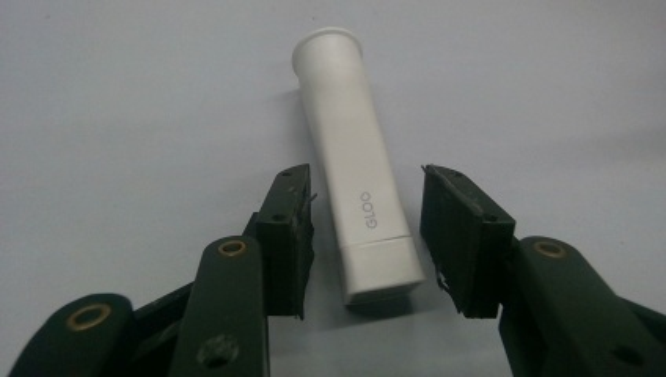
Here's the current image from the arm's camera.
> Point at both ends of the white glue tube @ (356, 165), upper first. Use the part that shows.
(321, 29) and (388, 297)
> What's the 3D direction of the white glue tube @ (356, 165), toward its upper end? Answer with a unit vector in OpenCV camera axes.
(-0.18, -0.87, 0.45)
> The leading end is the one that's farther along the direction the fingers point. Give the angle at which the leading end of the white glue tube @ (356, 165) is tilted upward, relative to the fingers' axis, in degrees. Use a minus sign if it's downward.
45
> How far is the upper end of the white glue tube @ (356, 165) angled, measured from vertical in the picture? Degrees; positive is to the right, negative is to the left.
-14
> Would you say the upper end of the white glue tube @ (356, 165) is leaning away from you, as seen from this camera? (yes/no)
Yes
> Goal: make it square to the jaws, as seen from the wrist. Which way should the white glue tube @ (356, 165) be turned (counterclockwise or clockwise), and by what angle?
Turn it 15 deg CW
